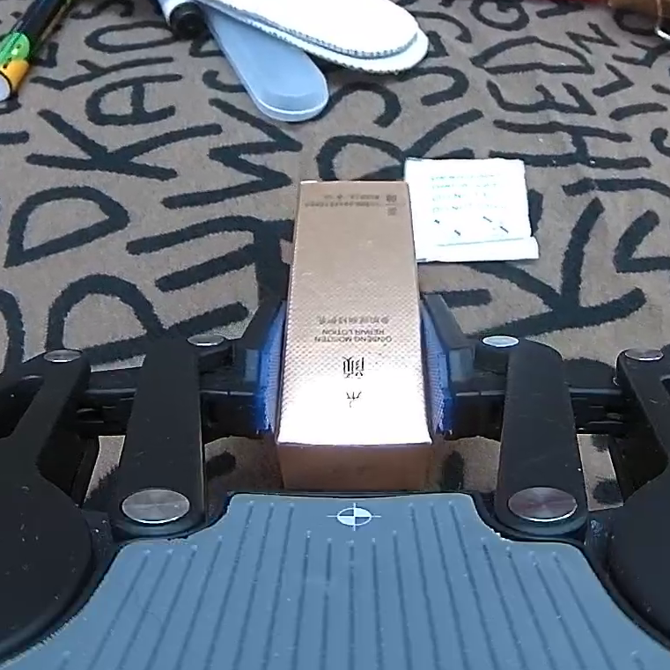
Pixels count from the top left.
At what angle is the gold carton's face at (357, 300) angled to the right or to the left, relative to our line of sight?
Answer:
2° left
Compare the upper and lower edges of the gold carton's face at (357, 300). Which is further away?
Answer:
upper
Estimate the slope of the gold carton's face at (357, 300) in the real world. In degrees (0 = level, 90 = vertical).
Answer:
8°
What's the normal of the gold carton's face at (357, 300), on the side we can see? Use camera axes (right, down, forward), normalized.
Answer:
x=-0.05, y=-0.62, z=-0.79
